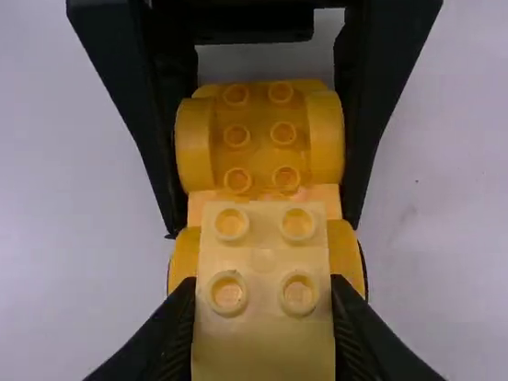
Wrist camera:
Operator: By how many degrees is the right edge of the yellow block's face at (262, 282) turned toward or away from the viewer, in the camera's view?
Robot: 1° toward
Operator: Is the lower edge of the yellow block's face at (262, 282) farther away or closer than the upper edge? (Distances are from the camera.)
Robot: closer
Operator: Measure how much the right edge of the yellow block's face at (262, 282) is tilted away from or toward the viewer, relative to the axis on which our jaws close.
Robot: 0°
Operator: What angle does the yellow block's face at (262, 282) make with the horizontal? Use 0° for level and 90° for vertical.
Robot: 6°
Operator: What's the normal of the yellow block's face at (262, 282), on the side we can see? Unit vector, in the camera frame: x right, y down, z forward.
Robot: x=-0.04, y=-0.41, z=-0.91
